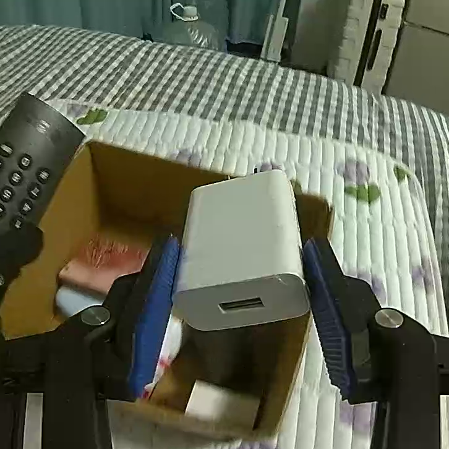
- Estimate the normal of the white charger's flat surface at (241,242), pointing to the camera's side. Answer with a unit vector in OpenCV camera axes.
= (-0.26, -0.73, -0.63)
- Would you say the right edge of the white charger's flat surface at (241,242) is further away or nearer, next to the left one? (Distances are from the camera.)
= Nearer
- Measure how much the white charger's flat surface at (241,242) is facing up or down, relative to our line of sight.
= Up by 46°
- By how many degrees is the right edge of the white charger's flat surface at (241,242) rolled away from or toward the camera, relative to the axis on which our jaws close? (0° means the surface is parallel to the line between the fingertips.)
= Toward by 14°
